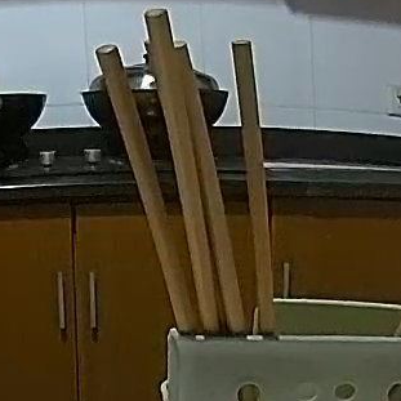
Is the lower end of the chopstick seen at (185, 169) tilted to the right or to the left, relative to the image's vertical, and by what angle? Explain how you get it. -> Ends: lower (212, 332); upper (151, 9)
Result: 11 degrees to the right.
